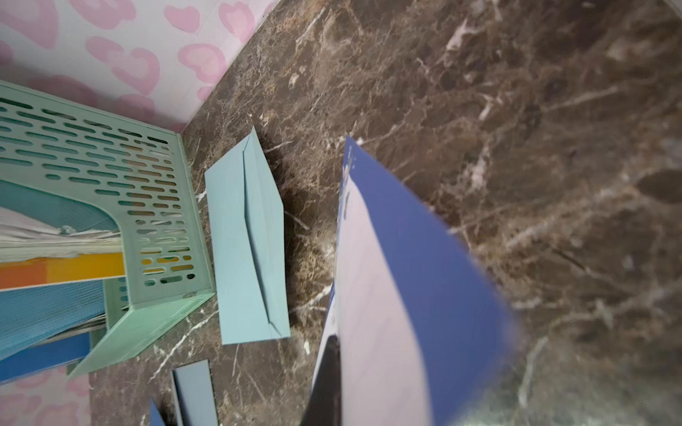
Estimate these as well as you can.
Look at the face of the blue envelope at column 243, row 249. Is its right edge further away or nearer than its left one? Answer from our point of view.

nearer

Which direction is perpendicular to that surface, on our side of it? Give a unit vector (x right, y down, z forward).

[-0.54, -0.07, -0.84]

